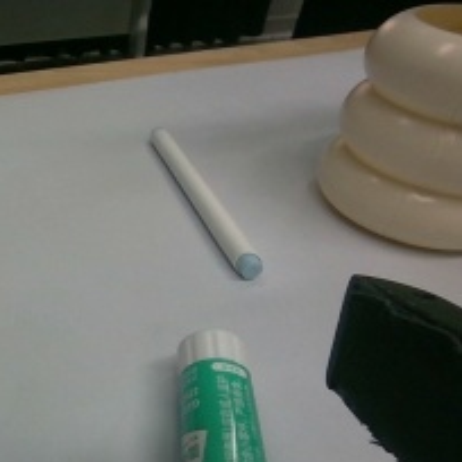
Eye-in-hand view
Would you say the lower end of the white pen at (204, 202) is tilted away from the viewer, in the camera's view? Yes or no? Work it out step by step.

Ends: lower (255, 276); upper (155, 130)
Axis, upper to lower (right, down, forward): x=0.40, y=0.60, z=-0.69
Result: No

